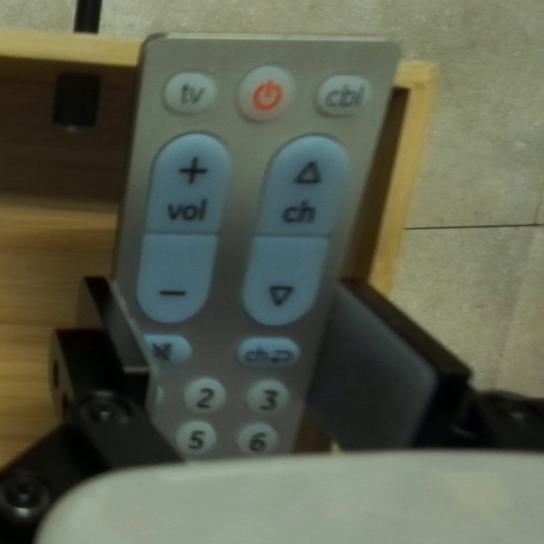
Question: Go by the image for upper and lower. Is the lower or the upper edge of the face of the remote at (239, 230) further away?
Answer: lower

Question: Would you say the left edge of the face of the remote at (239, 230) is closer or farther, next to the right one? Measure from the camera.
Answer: closer

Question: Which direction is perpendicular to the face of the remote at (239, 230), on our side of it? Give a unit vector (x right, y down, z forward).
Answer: x=0.37, y=0.38, z=-0.85

